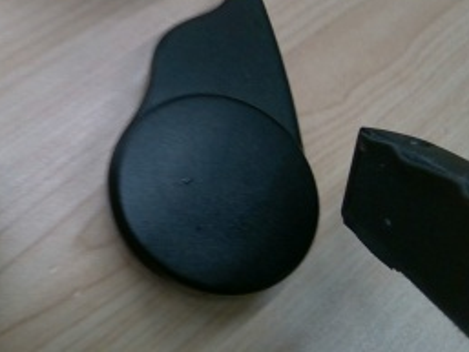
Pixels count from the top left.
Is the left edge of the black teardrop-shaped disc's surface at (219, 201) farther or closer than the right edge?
closer
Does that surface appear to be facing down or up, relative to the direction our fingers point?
up
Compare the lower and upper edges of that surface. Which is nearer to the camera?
lower
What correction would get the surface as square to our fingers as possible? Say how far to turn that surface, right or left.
turn it 4 degrees left
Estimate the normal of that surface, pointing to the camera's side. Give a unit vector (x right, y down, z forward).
[0.33, -0.32, -0.89]
